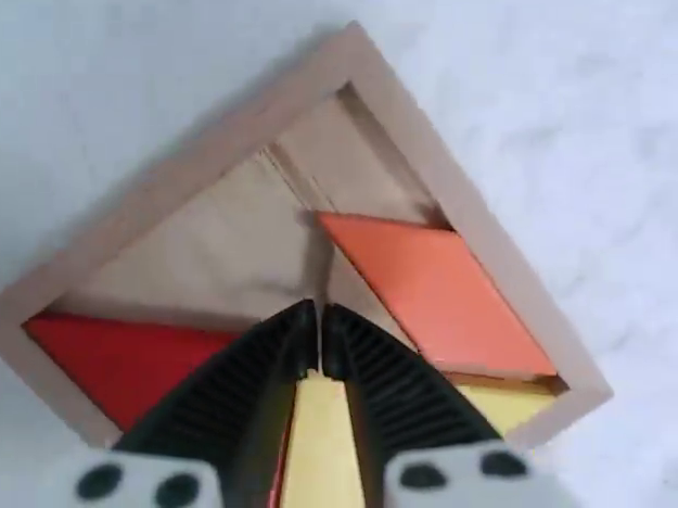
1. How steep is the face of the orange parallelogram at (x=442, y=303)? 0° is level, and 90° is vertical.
4°
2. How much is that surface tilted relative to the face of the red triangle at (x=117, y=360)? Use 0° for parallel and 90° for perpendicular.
2°
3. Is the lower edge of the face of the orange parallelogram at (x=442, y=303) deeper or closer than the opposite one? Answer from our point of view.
deeper
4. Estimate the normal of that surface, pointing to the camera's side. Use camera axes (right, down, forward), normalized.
[0.02, 0.16, -0.99]
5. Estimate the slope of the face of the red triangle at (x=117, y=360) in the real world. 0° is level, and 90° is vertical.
2°
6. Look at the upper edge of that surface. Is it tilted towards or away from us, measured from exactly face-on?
towards
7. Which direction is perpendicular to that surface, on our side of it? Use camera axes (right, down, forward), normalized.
[0.02, 0.20, -0.98]
